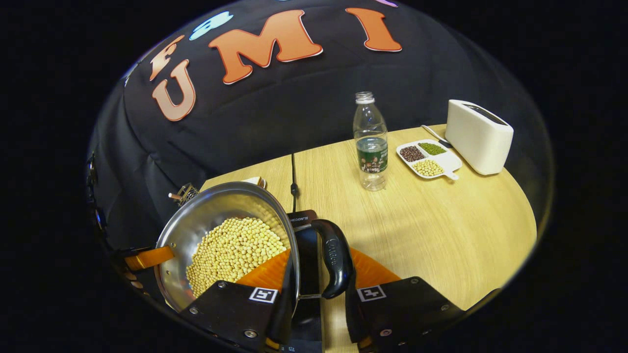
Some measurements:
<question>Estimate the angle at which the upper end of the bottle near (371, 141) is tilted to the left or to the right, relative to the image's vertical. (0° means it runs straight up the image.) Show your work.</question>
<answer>Ends: upper (364, 91); lower (372, 190)
Result: 4 degrees to the left</answer>
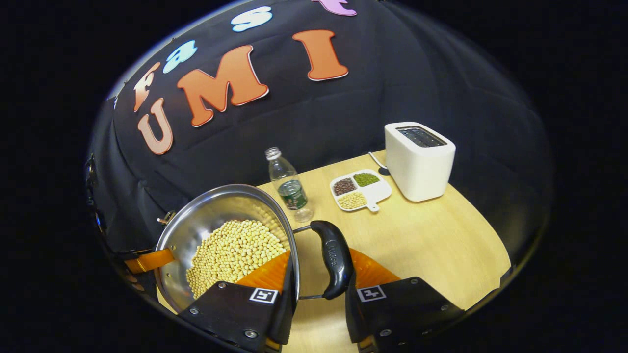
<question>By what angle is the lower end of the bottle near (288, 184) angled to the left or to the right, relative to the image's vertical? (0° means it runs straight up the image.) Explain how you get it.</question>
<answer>Ends: lower (307, 221); upper (270, 147)
Result: 27 degrees to the right</answer>
